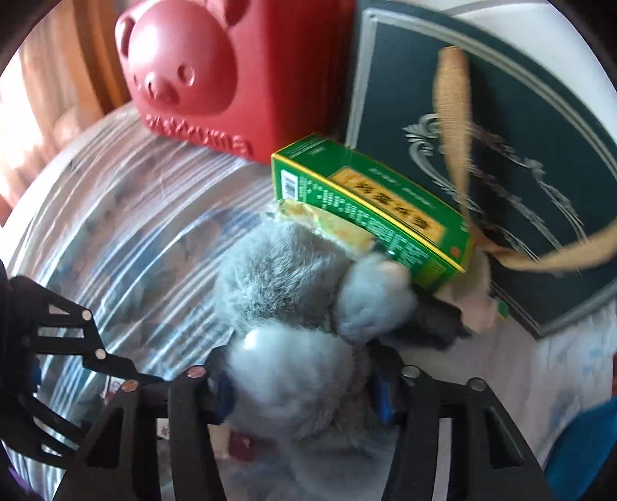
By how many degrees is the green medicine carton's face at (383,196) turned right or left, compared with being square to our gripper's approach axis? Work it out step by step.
Normal (right, down, forward): x=0.03, y=-0.54, z=-0.84
Fingers: x=-0.02, y=-0.21, z=0.98
Result: 1° right

